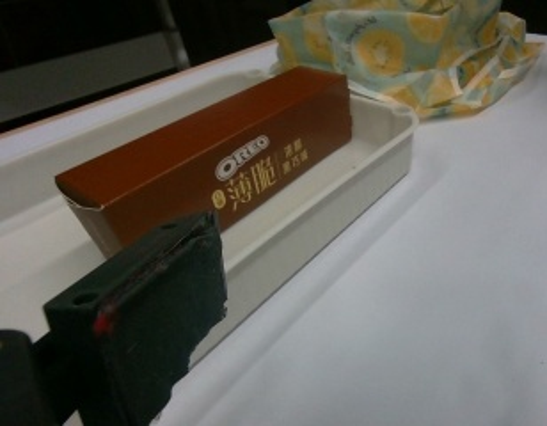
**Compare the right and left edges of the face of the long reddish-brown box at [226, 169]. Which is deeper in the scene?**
right

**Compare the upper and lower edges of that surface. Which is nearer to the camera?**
upper

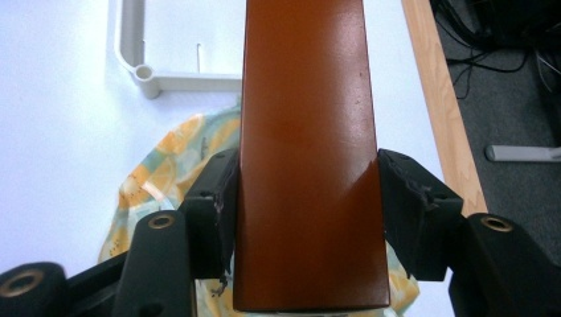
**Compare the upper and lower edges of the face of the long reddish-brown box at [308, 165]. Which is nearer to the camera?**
lower

